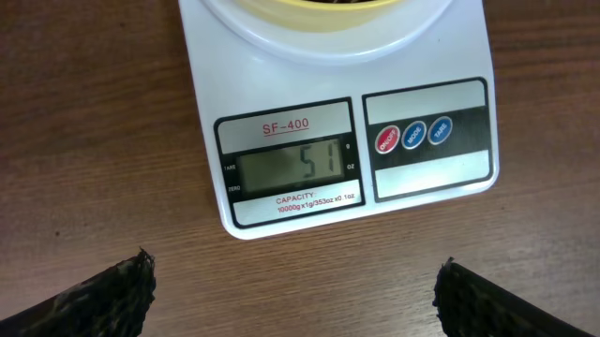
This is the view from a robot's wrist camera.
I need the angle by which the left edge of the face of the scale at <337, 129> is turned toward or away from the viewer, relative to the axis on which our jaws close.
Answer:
6 deg toward the viewer
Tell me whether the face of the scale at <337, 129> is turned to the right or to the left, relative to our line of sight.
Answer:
to the right
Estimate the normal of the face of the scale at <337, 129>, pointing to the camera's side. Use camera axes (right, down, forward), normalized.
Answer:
x=0.11, y=0.11, z=-0.99
